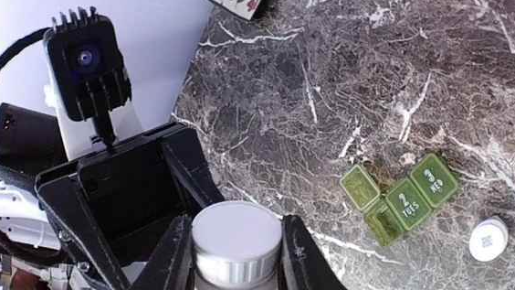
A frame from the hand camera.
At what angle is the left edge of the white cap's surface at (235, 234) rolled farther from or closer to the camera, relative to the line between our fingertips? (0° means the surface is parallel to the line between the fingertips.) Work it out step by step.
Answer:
Normal (right, down, forward): [0.01, -0.89, -0.46]
Line between the fingertips: [1.00, -0.01, 0.06]
Result: 0°
